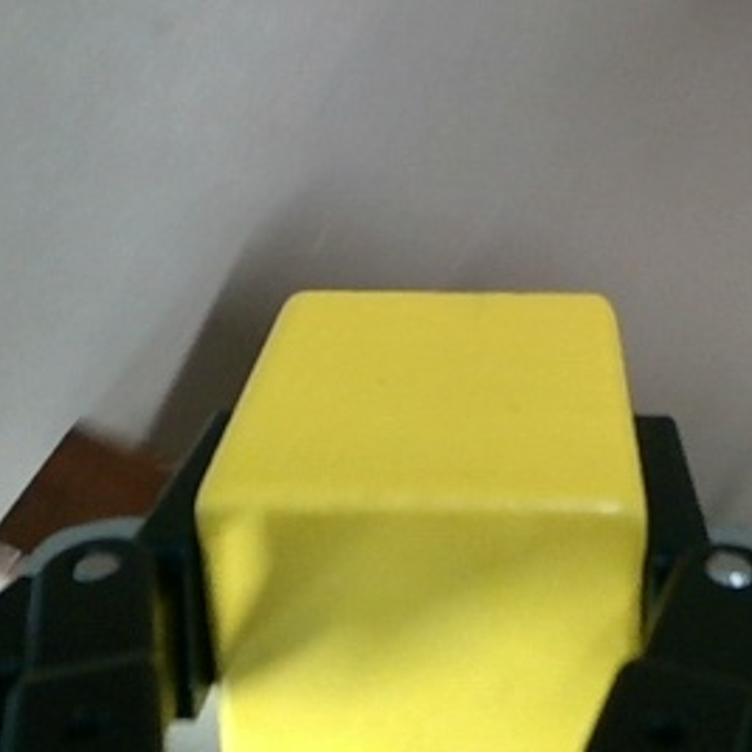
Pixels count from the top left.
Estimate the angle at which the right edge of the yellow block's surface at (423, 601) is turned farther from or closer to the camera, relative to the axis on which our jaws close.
Closer by 2 degrees.
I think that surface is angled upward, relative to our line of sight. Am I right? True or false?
False.
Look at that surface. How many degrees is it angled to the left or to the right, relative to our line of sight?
Left by 8 degrees.
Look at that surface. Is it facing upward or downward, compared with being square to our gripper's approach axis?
Down.
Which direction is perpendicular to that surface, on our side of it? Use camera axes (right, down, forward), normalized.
x=-0.15, y=0.53, z=-0.84
